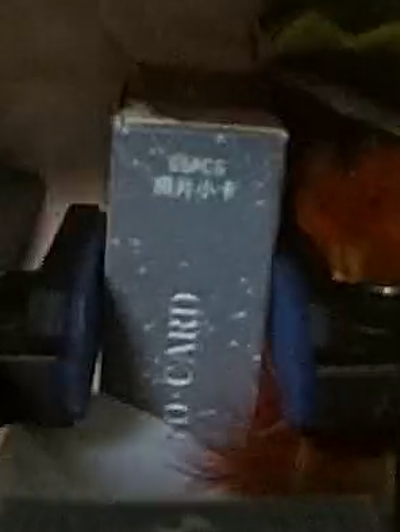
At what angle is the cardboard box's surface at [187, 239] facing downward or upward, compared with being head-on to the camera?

Downward by 11°

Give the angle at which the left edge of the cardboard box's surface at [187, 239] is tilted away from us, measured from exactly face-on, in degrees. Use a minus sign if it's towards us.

6

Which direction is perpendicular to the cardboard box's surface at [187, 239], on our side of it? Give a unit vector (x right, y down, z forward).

x=-0.10, y=0.21, z=-0.97

